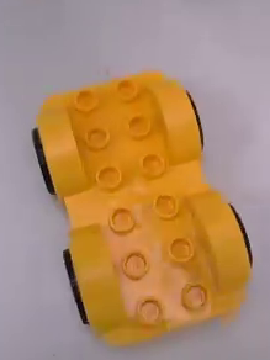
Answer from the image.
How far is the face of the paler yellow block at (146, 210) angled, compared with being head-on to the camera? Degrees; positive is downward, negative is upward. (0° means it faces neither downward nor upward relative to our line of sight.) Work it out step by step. Normal (right, down, forward): (0.02, -0.33, -0.94)
Result: -16
